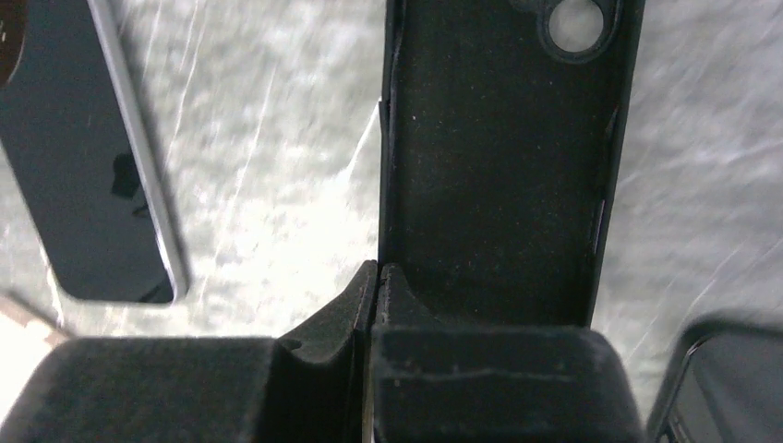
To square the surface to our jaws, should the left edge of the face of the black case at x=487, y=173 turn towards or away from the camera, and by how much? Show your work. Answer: Normal (right, down, forward): x=-0.19, y=0.28, z=-0.94
Line between the fingertips: x=1.00, y=0.00, z=-0.02
Result: Turn it towards the camera by 9 degrees
